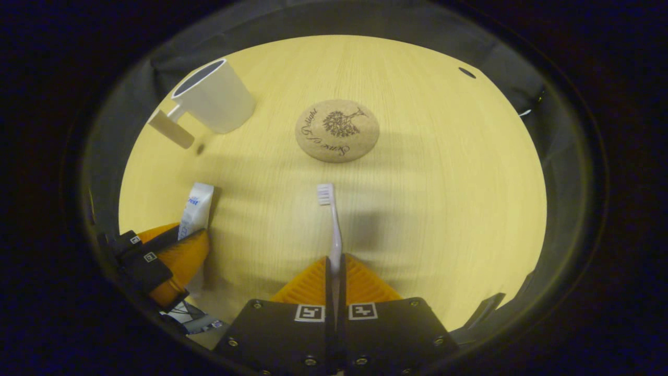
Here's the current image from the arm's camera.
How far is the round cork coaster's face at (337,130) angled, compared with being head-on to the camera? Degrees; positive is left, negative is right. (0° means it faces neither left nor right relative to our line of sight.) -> 0
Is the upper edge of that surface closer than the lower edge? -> No
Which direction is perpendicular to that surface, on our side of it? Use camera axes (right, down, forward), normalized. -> x=-0.02, y=-0.21, z=-0.98
